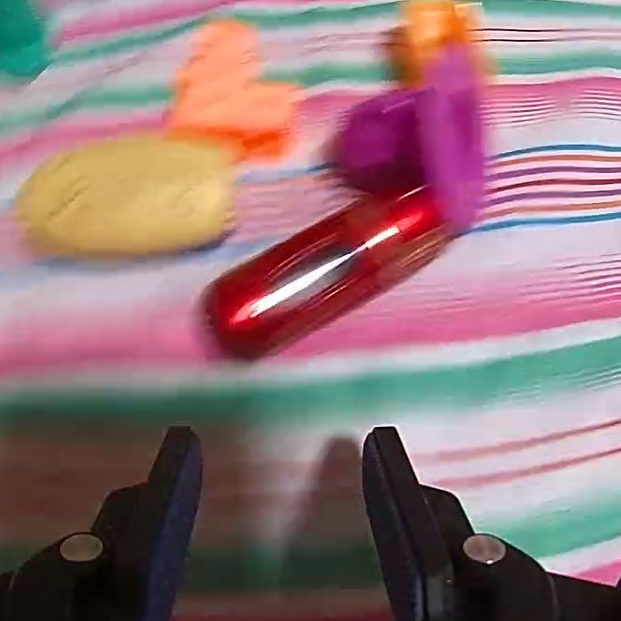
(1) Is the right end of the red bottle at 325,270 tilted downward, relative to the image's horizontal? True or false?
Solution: False
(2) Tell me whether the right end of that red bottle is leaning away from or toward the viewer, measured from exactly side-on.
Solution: Away from the viewer
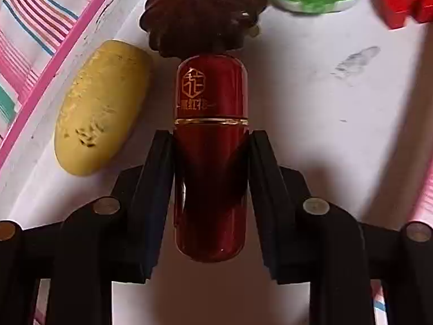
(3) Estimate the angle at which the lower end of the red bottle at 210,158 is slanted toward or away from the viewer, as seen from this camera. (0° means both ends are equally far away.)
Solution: Away from the viewer by 7 deg
